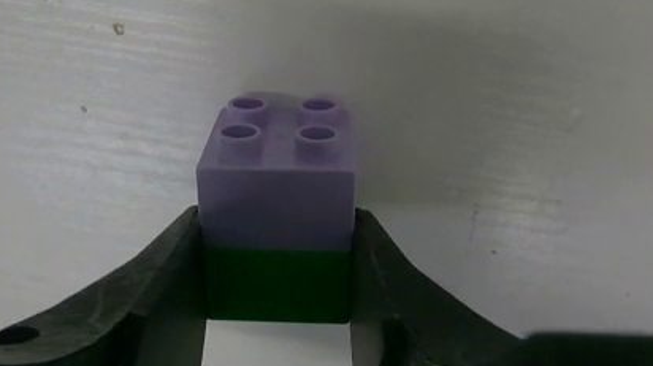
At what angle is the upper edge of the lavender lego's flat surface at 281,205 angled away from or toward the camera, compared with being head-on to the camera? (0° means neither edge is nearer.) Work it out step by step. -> Normal (right, down, forward): (0.00, 0.47, -0.88)
Result: 30° toward
